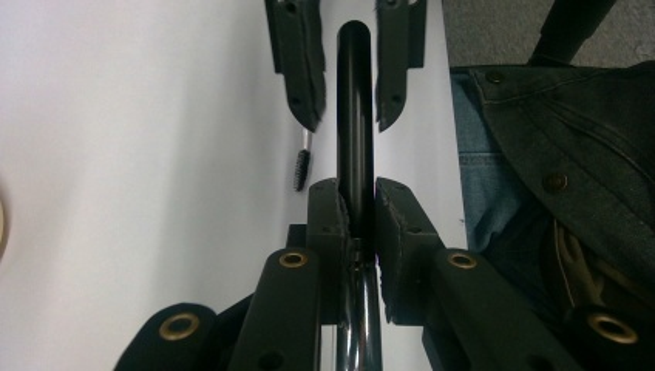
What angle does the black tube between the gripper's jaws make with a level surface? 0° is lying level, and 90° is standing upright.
4 deg

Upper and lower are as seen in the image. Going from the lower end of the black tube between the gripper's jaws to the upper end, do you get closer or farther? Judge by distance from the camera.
Farther

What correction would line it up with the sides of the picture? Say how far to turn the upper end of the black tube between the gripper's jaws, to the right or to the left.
Turn it 3 deg right

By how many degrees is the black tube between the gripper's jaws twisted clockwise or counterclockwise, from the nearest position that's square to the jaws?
2 deg CCW

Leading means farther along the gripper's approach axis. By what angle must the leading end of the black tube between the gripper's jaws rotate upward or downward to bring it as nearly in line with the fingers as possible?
Turn it 61 deg down

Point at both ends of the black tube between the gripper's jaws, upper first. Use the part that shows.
(350, 22) and (360, 240)

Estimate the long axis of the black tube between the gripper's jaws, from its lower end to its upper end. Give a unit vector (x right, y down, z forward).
x=-0.03, y=-0.98, z=0.19

